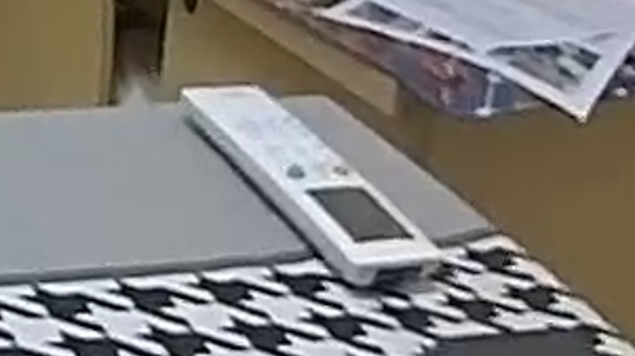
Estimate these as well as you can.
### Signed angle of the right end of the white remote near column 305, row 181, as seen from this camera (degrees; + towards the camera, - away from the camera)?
51

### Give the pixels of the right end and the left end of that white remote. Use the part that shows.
column 415, row 287 and column 190, row 78

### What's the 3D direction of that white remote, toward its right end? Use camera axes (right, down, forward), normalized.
[0.50, 0.41, -0.77]

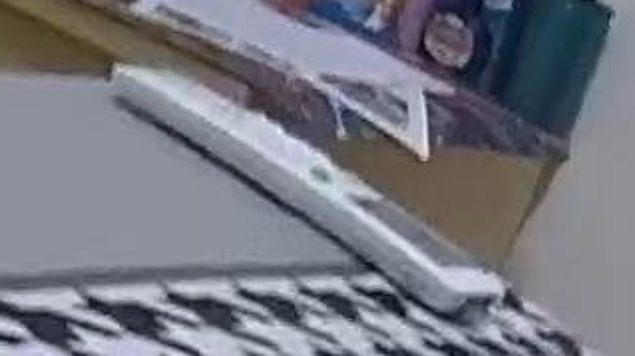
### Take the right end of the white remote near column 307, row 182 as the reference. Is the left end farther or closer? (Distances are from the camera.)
Farther

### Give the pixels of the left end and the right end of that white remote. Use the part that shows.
column 115, row 65 and column 488, row 313

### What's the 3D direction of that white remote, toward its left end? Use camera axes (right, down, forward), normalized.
[-0.74, -0.45, 0.50]

